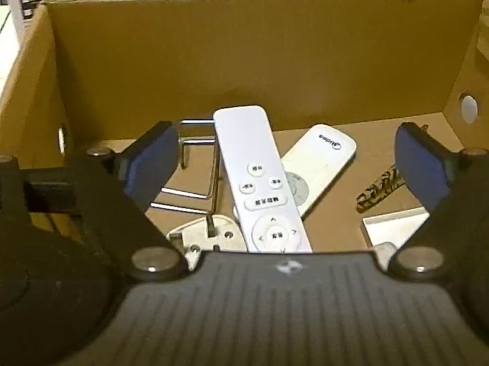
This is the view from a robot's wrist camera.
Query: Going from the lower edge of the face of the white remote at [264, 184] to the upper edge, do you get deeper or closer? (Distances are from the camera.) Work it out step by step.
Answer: Normal (right, down, forward): x=0.09, y=-0.43, z=-0.90
Result: Deeper.
